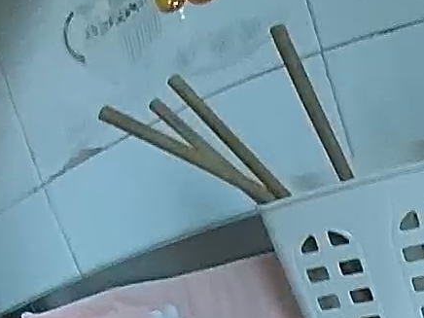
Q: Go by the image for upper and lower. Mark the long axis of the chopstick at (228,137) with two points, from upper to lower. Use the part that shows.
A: (170,76) and (286,198)
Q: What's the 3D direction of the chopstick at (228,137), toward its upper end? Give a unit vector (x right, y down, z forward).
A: [-0.69, -0.70, -0.15]
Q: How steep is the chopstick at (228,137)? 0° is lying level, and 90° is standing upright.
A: 67 degrees
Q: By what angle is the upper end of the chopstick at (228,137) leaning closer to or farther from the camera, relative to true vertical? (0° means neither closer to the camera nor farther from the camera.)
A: closer by 7 degrees
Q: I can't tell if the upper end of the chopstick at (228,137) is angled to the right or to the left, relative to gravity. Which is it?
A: left
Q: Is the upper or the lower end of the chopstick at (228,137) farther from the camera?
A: lower
